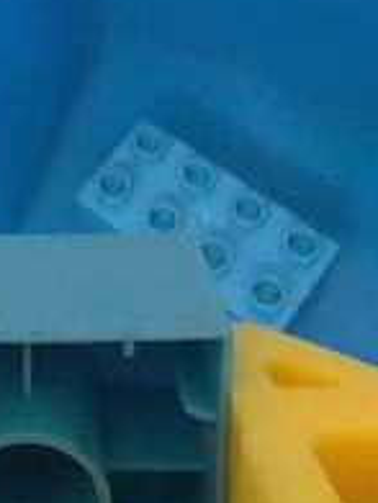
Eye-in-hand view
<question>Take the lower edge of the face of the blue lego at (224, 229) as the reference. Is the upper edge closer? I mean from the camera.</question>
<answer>no</answer>
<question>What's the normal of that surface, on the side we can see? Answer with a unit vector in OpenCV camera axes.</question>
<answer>[0.01, -0.35, -0.94]</answer>
